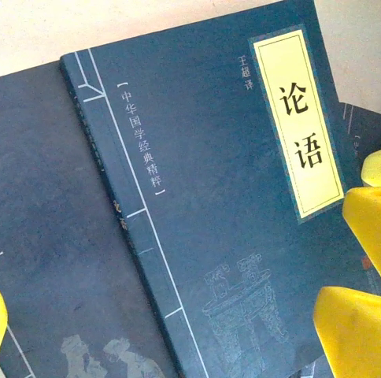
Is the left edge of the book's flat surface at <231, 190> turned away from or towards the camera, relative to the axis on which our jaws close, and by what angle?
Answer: Towards by 19 deg.
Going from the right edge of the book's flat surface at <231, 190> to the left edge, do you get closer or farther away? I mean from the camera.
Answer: Closer.
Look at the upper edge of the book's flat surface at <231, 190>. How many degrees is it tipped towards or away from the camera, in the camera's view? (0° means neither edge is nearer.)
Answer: Towards by 5 deg.
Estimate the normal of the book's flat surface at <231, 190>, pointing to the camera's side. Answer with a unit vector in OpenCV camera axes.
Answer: (0.43, 0.07, -0.90)
